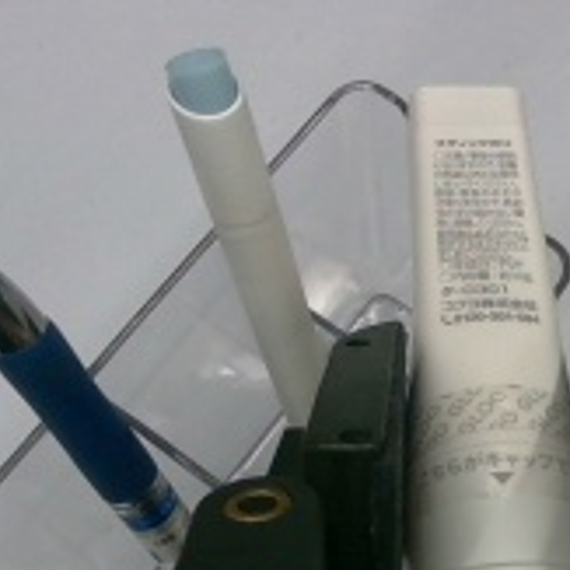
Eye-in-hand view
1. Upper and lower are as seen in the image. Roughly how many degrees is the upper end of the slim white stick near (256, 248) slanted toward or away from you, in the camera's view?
33 degrees toward me.
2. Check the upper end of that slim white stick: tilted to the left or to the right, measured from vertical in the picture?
To the left.
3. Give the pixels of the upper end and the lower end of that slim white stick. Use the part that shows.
(191, 51) and (313, 421)
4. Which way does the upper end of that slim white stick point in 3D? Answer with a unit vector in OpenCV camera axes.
(-0.23, -0.79, -0.56)
